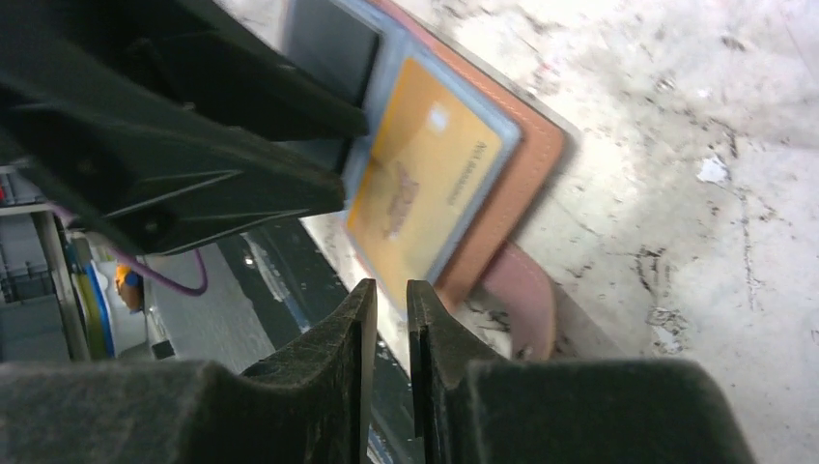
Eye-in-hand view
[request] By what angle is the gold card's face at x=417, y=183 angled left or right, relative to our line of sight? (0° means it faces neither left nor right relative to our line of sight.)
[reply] Left by 48°
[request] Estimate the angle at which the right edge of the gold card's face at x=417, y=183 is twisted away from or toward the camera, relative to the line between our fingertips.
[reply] Toward by 49°
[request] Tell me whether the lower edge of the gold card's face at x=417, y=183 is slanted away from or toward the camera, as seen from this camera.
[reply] Away
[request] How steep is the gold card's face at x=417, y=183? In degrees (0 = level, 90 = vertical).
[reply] 2°
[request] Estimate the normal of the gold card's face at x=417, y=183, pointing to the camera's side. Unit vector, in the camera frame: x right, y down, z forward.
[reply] (-0.76, 0.17, -0.63)
